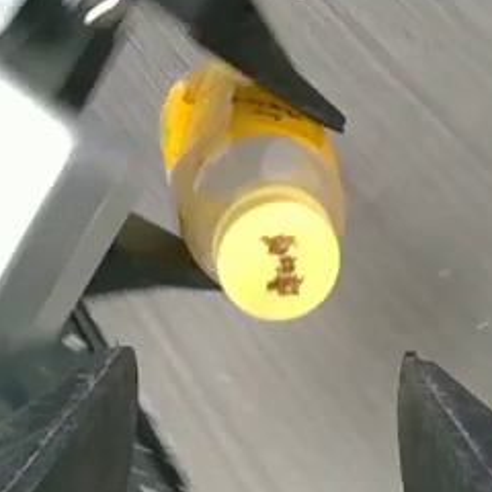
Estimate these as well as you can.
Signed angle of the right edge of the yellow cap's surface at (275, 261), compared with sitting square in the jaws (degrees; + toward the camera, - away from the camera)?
-5
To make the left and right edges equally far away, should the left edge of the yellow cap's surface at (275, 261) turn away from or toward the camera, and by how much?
turn it 5° away from the camera
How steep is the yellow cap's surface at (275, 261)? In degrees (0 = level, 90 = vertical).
44°
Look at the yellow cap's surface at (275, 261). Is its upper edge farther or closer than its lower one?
closer
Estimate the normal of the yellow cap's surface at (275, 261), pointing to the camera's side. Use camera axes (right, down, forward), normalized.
x=0.05, y=0.27, z=-0.96
